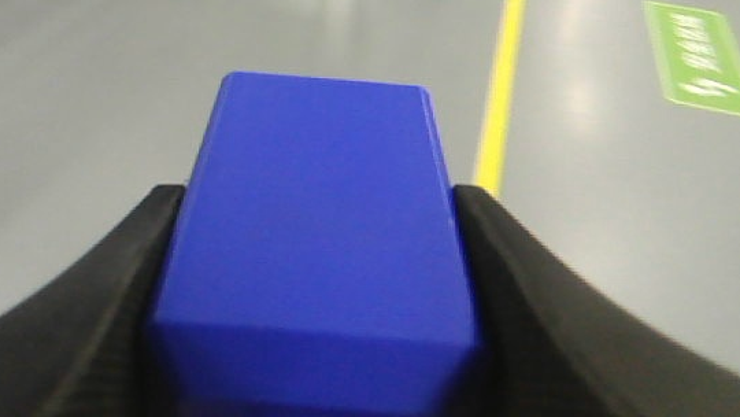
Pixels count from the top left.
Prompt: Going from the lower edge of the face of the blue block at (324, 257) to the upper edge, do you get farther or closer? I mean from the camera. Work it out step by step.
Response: Normal (right, down, forward): (0.11, -0.78, -0.62)
Result: farther

